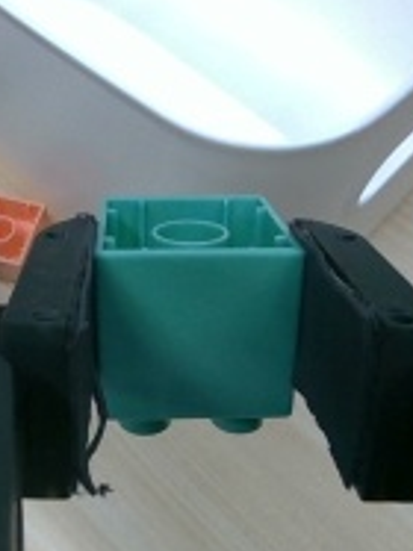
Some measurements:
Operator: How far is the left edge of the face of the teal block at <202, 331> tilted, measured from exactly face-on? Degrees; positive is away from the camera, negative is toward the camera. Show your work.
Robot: Normal (right, down, forward): (0.12, 0.33, -0.94)
Result: -7
